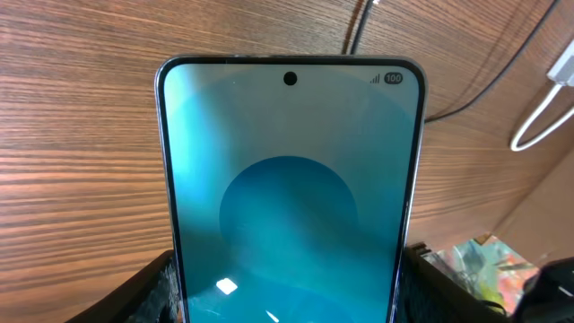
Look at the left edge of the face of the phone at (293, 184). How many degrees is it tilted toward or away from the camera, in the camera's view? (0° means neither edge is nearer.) 0°
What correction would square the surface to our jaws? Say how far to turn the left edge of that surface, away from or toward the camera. turn it 1° toward the camera
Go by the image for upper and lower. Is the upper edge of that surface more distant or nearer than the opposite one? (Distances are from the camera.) nearer
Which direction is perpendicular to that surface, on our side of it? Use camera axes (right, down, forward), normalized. x=-0.01, y=0.30, z=-0.95
